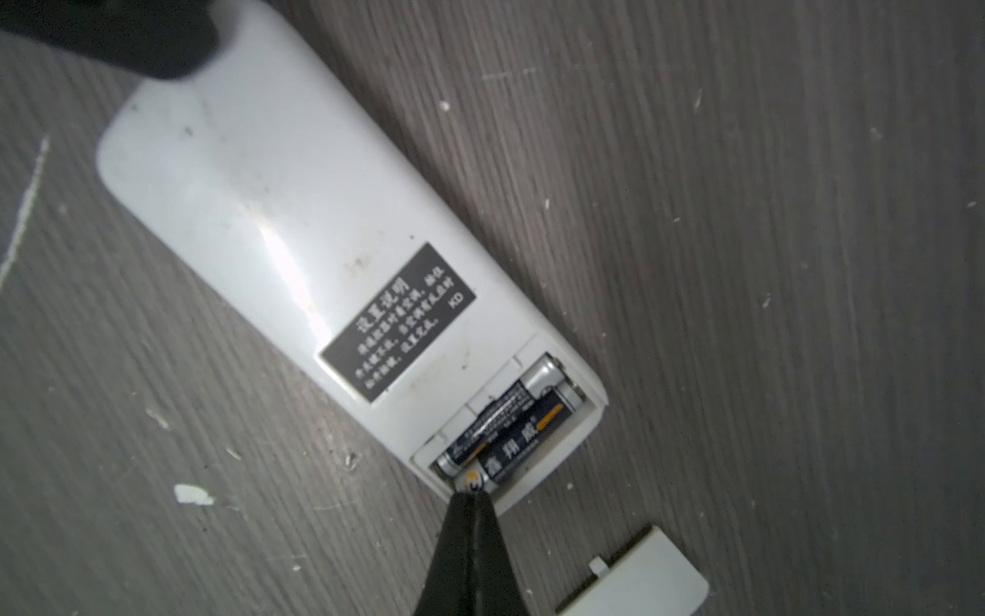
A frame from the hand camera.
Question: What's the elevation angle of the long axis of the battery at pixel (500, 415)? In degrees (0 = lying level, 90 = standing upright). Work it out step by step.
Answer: Ends: right (556, 361); left (440, 471)
Axis, left to right (right, down, forward): [0.75, -0.65, 0.12]
Up: [0.13, 0.18, -0.97]
Result: 8 degrees

